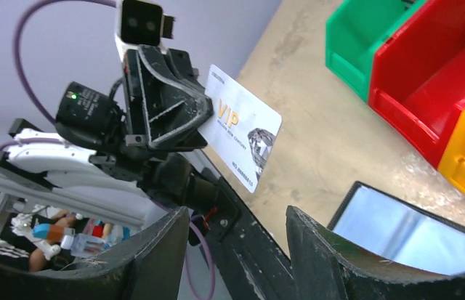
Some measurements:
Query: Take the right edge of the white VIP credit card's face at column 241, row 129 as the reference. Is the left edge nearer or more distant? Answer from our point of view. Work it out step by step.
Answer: Normal (right, down, forward): x=-0.84, y=0.03, z=-0.55
Result: More distant.
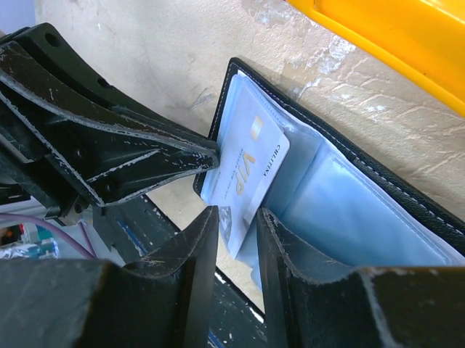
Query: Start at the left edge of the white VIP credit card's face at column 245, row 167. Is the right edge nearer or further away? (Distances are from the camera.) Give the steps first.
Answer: Normal (right, down, forward): x=-0.91, y=-0.01, z=-0.41
Result: Nearer.
